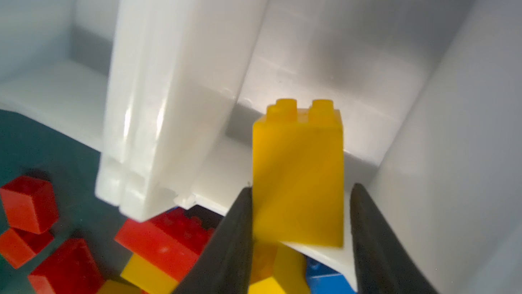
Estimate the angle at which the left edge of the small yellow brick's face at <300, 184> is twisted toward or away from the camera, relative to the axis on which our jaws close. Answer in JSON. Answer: {"direction": "away", "degrees": 4}
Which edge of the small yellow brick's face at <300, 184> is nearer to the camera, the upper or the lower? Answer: The upper edge
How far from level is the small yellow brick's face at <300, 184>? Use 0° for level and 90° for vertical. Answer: 15 degrees
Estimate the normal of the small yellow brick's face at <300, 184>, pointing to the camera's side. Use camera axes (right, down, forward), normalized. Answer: [-0.20, 0.34, -0.92]
